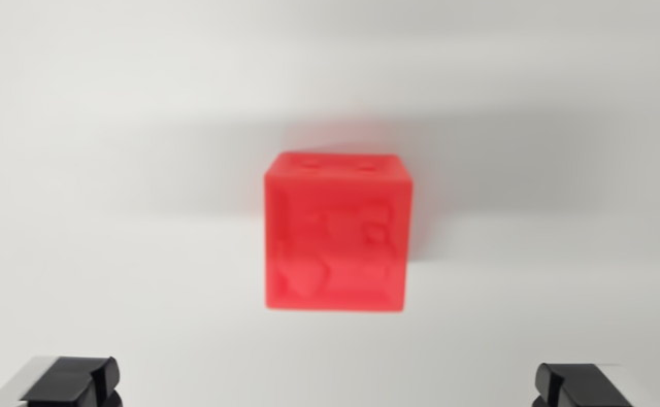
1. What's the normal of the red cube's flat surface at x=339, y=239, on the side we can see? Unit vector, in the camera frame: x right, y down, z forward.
x=0.00, y=0.23, z=-0.97
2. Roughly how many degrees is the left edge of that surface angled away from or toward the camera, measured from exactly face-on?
toward by 1 deg
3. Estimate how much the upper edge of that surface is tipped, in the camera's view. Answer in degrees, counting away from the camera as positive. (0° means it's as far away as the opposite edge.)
-17
